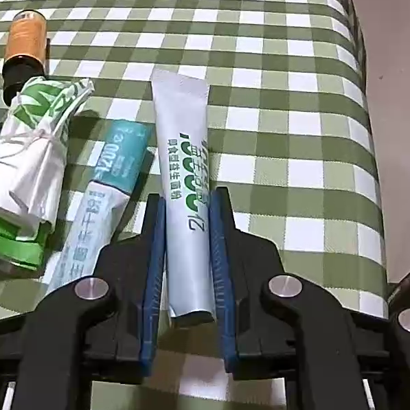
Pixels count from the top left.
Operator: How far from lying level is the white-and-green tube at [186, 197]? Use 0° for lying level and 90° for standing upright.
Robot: 1°.
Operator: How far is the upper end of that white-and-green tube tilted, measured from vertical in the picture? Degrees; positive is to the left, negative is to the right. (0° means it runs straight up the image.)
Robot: 3
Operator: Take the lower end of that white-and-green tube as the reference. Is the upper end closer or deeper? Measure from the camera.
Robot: Deeper.
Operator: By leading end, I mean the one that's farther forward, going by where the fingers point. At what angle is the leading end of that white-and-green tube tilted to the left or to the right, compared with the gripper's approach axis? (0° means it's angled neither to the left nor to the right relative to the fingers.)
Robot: 3° to the left.
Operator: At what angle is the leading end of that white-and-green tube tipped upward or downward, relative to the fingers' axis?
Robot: 29° upward.
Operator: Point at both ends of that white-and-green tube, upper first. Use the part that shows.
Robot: [178, 69] and [193, 325]
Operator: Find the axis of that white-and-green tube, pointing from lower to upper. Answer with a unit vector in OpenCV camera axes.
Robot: x=-0.08, y=-0.85, z=0.53
